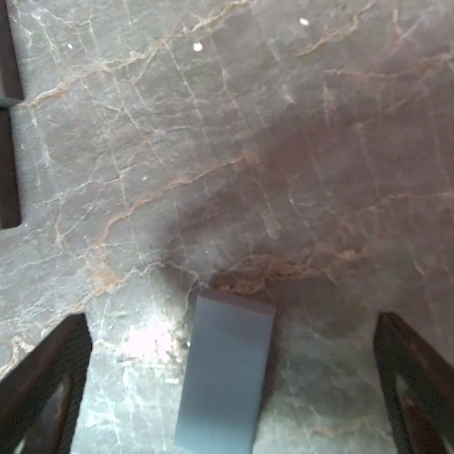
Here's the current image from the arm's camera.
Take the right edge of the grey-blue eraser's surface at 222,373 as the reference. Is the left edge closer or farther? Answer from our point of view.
farther
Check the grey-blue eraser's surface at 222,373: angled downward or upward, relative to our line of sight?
down
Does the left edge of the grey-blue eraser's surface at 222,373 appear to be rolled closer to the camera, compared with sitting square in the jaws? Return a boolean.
false
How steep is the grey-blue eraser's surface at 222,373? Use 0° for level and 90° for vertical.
1 degree
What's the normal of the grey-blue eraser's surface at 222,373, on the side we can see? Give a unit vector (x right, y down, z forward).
(-0.21, 0.17, -0.96)
